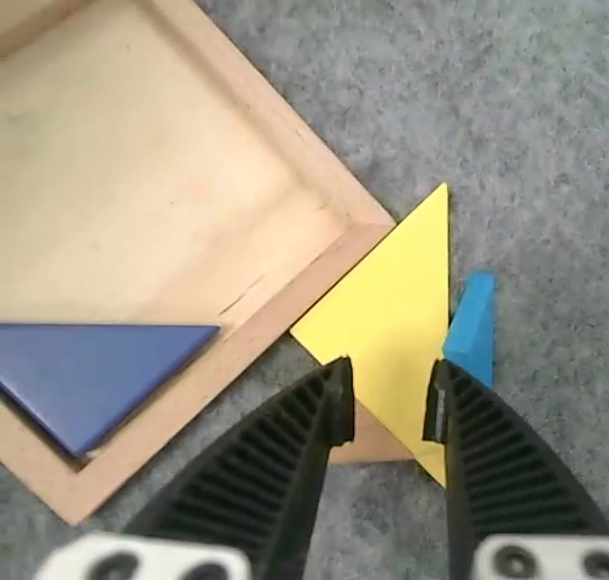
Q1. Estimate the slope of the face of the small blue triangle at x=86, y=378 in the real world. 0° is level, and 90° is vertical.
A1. 0 deg

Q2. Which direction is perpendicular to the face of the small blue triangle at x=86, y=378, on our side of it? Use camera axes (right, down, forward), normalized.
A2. (0.08, -0.14, -0.99)

